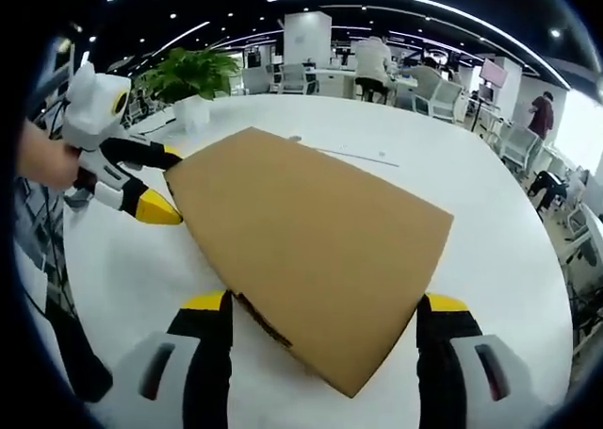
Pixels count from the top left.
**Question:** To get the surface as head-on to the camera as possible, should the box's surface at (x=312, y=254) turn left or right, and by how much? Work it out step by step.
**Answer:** Normal (right, down, forward): x=-0.07, y=-0.68, z=-0.73
Result: Turn it 2 degrees right

